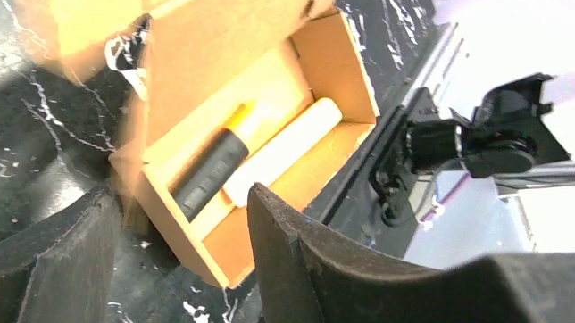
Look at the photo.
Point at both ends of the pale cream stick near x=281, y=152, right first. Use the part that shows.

x=336, y=105 and x=227, y=196

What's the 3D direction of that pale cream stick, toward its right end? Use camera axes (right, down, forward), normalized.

x=0.64, y=-0.56, z=0.52

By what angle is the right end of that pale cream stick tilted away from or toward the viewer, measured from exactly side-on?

Away by 33°

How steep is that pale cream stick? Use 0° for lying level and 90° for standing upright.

12°

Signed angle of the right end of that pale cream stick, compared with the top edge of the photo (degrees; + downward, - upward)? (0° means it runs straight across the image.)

-40

